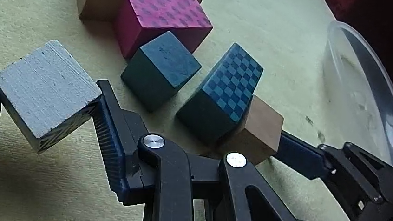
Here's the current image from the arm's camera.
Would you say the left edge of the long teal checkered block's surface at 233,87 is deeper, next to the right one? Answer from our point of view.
no
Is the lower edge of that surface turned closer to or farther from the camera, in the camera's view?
closer to the camera
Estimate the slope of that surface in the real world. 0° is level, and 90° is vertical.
1 degree
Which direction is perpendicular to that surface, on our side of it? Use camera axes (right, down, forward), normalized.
[0.54, -0.45, -0.71]
